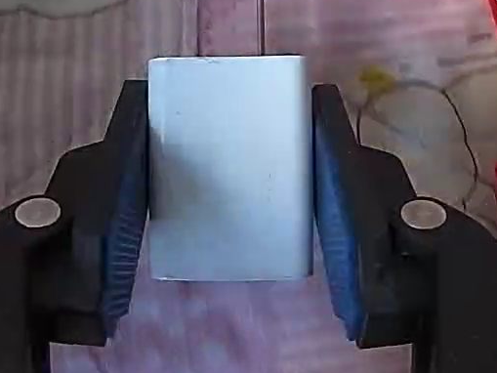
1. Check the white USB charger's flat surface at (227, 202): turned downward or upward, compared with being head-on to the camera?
Down
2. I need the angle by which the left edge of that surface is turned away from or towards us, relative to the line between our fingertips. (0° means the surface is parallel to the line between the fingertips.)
4° away
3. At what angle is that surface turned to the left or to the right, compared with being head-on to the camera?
4° left
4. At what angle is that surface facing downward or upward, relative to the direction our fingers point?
23° up
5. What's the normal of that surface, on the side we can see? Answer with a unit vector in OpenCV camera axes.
(-0.03, 0.27, -0.96)
